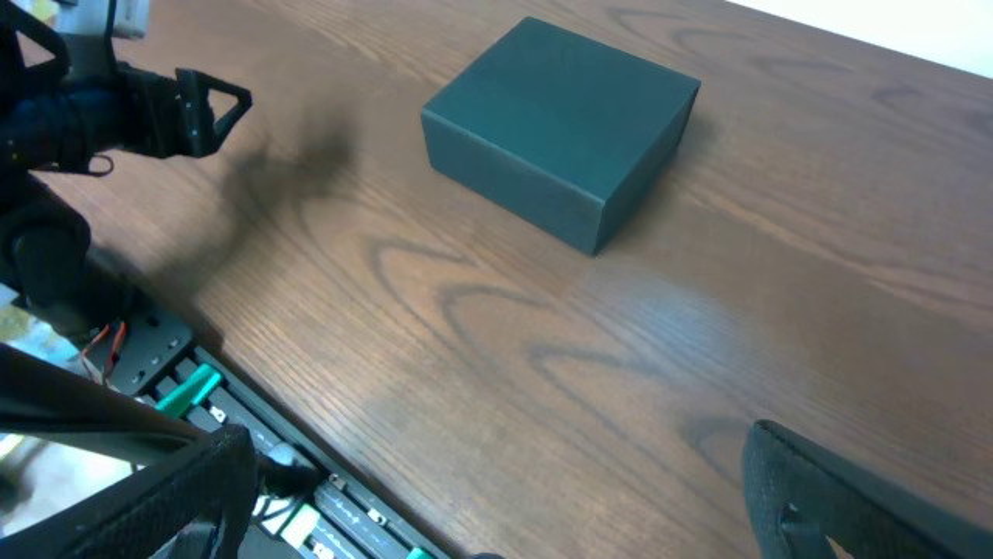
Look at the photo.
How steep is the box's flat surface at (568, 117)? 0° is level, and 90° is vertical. 1°
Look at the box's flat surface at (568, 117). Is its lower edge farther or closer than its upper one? closer
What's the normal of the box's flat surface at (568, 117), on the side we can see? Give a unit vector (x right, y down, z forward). [-0.06, -0.50, -0.87]
